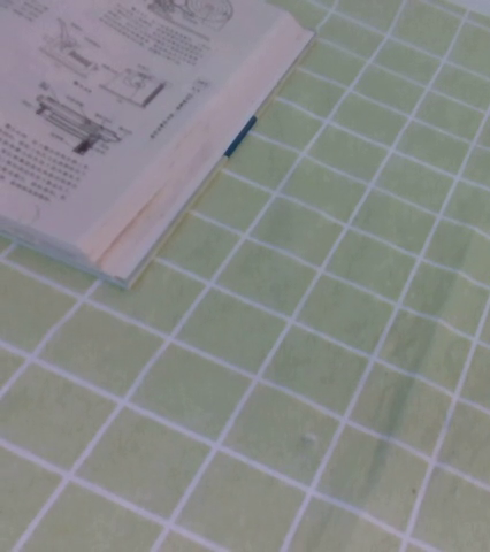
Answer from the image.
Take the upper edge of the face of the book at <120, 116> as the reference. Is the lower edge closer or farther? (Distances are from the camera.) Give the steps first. Normal (right, down, forward): [0.19, -0.55, -0.81]
Result: closer
